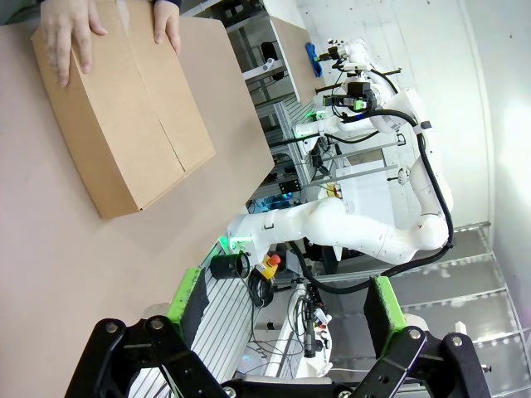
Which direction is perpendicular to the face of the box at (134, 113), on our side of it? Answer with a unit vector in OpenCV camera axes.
[0.88, -0.17, -0.44]
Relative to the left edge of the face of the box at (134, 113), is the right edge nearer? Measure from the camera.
Nope.
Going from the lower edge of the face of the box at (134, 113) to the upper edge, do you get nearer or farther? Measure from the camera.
Farther.
